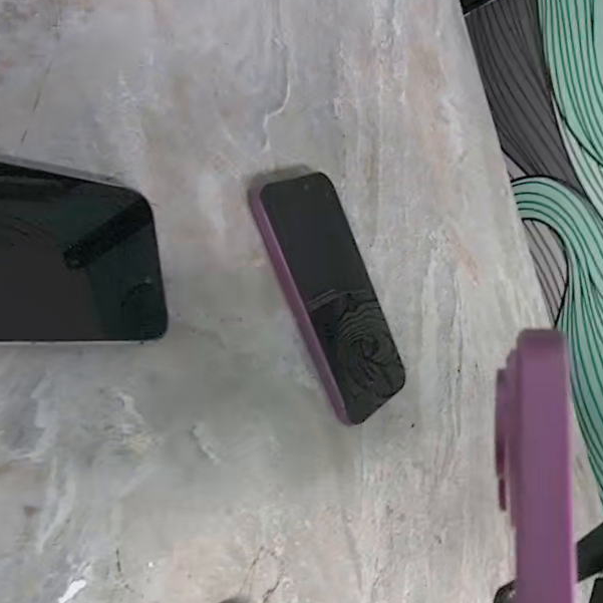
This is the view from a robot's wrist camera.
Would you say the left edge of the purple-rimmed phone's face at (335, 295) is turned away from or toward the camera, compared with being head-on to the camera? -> Toward the camera.
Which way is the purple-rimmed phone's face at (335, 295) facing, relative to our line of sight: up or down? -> Up.
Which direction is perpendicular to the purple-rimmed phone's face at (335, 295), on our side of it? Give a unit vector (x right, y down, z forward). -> x=0.70, y=-0.26, z=-0.67
